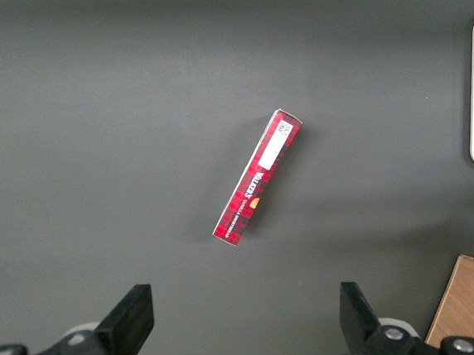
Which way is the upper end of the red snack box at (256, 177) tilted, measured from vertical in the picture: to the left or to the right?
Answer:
Right
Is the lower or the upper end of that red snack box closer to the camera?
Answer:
Upper
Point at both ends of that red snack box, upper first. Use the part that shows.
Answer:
(288, 113) and (225, 240)
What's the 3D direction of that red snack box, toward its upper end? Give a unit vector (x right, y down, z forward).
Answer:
[0.41, -0.87, -0.28]
